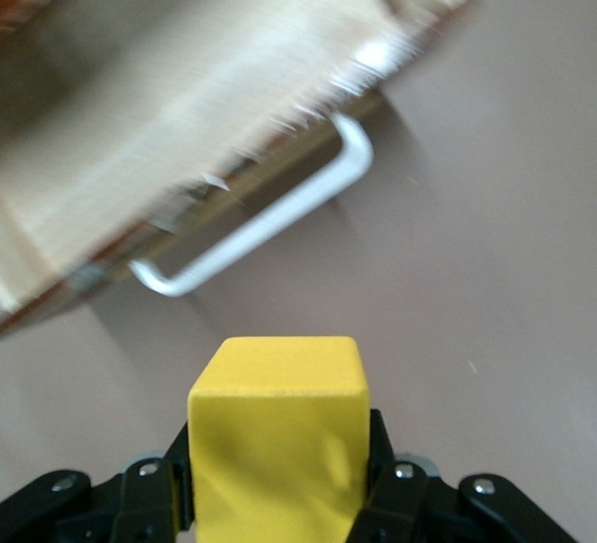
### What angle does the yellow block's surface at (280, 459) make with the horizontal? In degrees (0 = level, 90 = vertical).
5 deg

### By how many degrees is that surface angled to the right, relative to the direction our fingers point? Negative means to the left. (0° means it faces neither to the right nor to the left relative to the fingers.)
-1

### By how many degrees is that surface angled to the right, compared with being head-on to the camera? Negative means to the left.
-6

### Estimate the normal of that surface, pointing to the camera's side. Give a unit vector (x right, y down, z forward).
x=-0.06, y=0.04, z=-1.00

